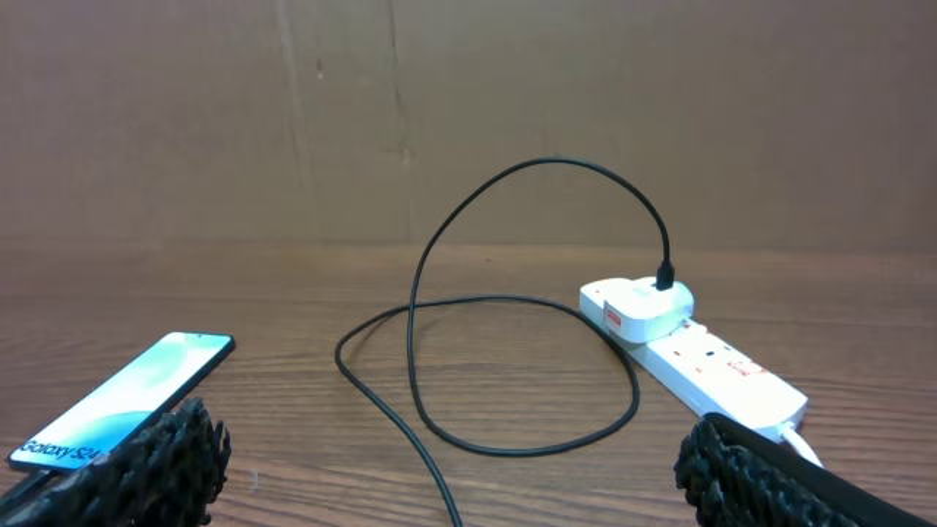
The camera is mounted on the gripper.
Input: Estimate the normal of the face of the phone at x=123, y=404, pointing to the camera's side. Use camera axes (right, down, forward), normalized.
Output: (-0.05, -0.90, -0.44)
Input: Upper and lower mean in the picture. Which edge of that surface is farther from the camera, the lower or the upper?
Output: Upper.
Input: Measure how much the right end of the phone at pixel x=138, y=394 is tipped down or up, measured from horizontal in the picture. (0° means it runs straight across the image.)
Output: 37° up.
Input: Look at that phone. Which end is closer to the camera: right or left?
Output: Left.
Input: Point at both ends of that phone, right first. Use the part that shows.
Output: x=225, y=329 and x=25, y=478
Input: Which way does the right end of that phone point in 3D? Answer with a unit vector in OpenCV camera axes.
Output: (0.30, -0.43, 0.85)
